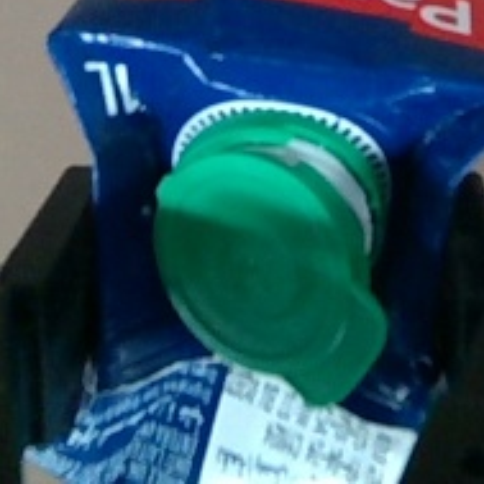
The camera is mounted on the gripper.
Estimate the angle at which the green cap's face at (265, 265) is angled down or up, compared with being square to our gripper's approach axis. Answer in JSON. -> {"direction": "down", "degrees": 5}
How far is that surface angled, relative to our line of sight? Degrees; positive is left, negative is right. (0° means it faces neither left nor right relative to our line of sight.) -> 24
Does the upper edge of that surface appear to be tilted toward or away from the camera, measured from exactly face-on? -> Toward
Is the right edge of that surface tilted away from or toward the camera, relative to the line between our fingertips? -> Toward
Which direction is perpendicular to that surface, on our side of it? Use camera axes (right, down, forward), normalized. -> (-0.38, 0.48, -0.79)
